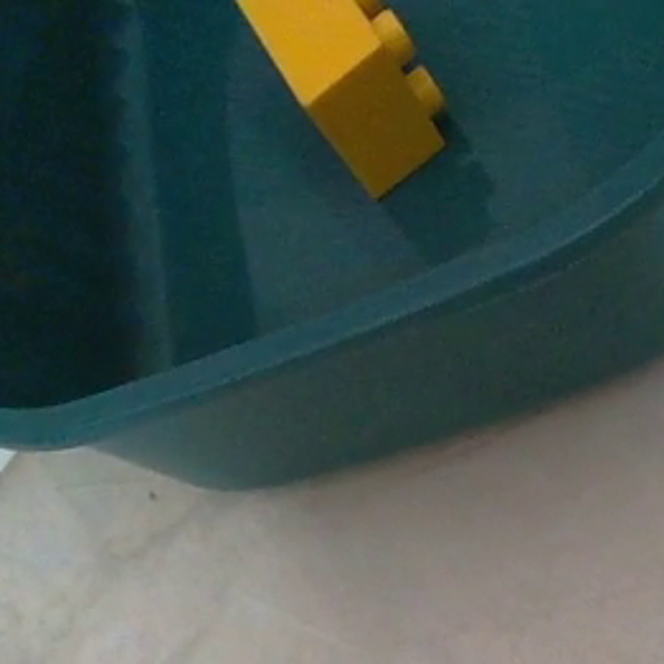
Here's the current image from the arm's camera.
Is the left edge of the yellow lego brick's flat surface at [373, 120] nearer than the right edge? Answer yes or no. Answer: yes
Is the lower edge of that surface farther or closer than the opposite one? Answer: farther
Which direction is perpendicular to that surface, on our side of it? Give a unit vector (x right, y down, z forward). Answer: [0.40, 0.69, -0.61]
